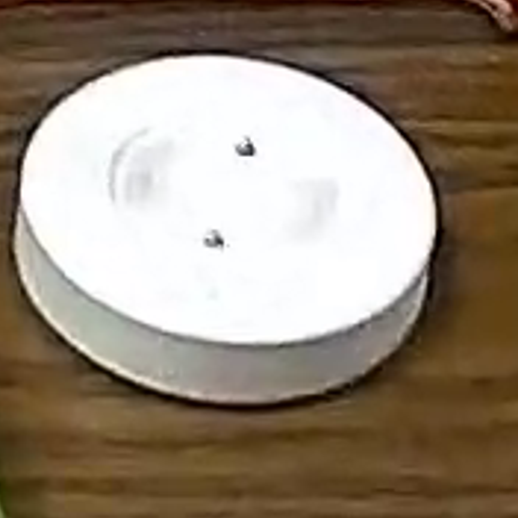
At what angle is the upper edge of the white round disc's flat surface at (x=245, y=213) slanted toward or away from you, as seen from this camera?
Away by 45 degrees.
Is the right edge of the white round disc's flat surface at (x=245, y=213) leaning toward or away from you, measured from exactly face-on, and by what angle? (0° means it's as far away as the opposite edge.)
Away by 10 degrees.
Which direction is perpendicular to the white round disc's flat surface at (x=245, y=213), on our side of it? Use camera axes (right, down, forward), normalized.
[0.13, -0.69, -0.72]
